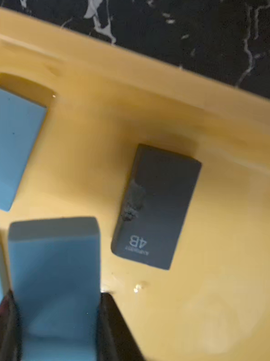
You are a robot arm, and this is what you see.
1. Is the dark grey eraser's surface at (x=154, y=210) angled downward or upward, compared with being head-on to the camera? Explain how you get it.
Normal (right, down, forward): [0.13, 0.28, -0.95]
Result: down
